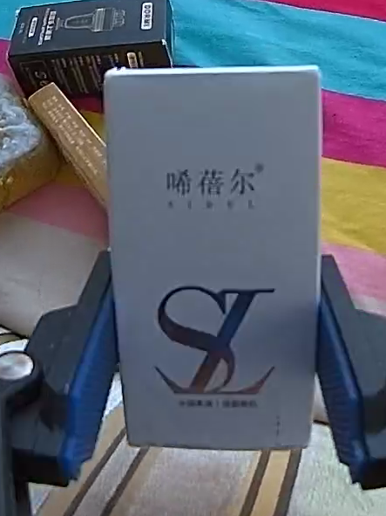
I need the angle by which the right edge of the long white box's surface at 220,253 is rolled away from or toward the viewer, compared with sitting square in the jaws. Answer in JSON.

{"direction": "toward", "degrees": 2}

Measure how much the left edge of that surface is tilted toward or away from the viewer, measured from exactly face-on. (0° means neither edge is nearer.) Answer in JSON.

{"direction": "away", "degrees": 2}

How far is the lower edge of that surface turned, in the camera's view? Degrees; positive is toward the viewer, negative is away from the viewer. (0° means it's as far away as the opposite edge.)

-17

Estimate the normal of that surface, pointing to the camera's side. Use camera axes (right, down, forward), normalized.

[-0.08, 0.30, -0.95]

